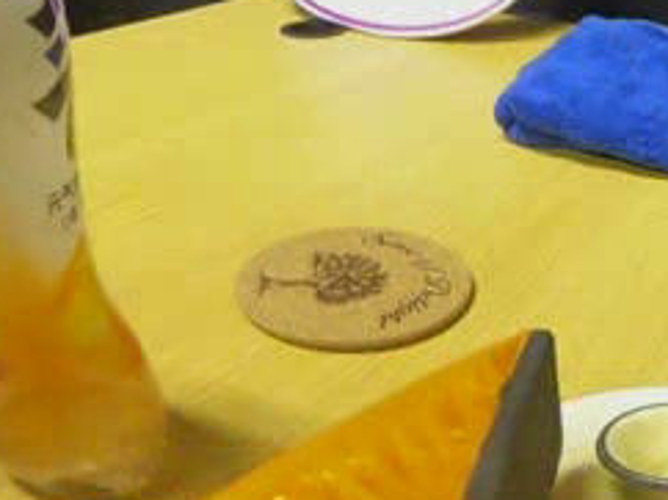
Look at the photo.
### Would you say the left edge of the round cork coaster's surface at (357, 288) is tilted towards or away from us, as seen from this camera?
away

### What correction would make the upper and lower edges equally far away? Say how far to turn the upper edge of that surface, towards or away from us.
turn it 58° towards us

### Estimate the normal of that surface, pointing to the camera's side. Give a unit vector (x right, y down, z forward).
[-0.11, -0.87, -0.49]

